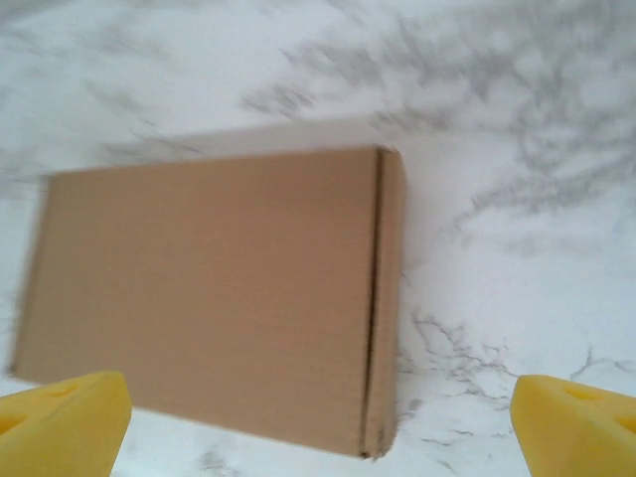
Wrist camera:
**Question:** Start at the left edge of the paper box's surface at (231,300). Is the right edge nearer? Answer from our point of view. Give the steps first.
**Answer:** Normal (right, down, forward): x=-0.36, y=-0.18, z=-0.91
Result: Yep.

